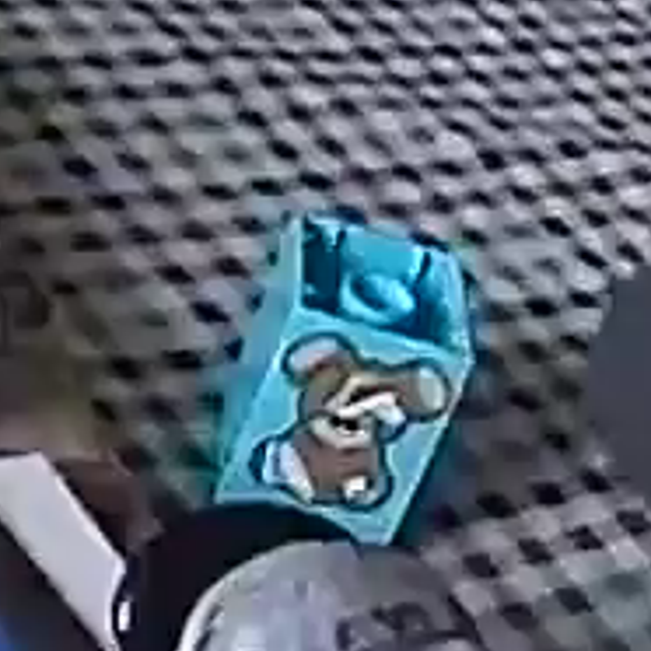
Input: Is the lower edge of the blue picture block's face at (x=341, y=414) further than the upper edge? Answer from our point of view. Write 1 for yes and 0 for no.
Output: 1
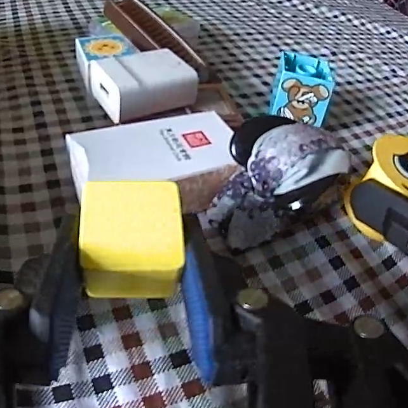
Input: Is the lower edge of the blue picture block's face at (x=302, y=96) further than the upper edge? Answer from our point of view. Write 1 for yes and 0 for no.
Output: 1
